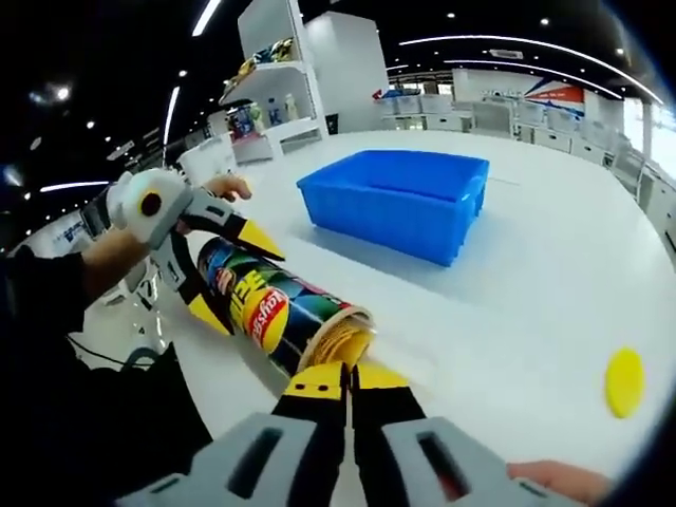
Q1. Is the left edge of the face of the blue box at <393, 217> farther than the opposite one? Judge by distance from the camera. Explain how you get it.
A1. Normal (right, down, forward): [-0.64, 0.63, -0.44]
Result: Yes.

